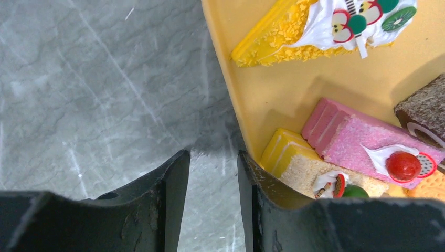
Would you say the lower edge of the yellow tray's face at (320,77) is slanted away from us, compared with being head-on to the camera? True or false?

True

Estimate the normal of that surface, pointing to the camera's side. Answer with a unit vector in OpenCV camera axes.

(0.04, 0.41, -0.91)

